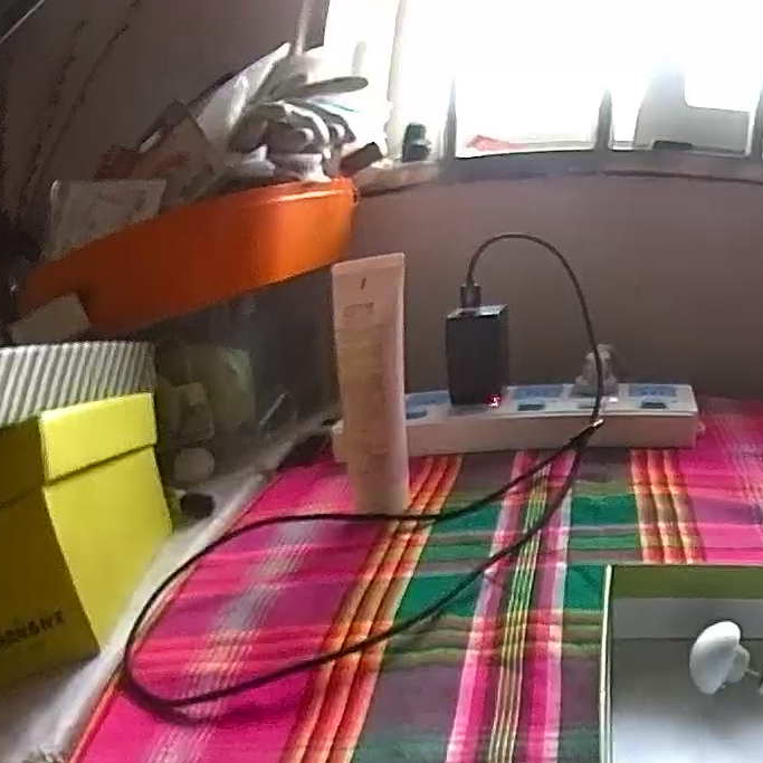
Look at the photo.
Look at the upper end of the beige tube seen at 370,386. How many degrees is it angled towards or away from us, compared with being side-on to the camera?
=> towards by 8°
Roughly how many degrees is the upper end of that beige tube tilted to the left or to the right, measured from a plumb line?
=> right by 1°
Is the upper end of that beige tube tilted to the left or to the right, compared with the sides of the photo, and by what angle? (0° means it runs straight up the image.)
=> left by 4°
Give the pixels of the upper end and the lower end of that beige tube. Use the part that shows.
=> 365,257 and 385,516
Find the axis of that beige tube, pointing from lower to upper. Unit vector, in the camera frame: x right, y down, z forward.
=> x=-0.13, y=-0.98, z=-0.13
